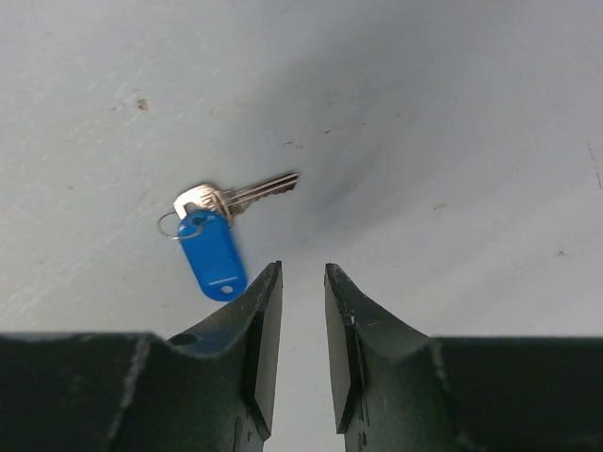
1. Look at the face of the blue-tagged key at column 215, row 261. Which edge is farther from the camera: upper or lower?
lower
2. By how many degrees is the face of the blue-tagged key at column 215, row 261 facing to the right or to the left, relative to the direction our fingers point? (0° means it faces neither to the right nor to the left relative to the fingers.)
7 degrees right
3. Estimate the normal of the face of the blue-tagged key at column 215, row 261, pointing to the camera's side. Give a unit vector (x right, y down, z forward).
[0.10, 0.45, -0.89]
